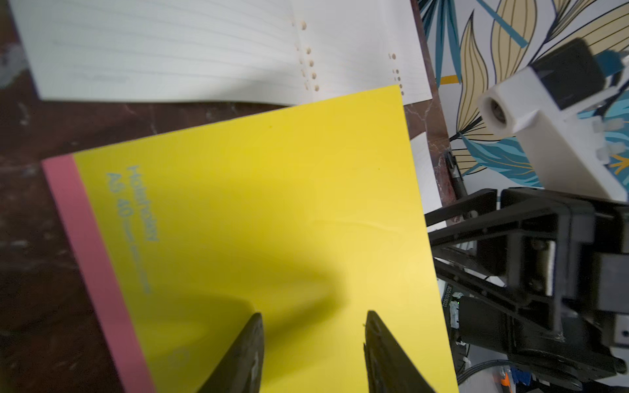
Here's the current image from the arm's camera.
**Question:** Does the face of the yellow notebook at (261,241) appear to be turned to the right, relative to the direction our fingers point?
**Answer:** yes

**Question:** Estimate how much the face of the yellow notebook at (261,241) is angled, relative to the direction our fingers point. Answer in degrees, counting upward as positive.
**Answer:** 25

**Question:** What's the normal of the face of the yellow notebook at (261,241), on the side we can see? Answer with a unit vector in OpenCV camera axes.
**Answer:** x=0.27, y=0.03, z=-0.96

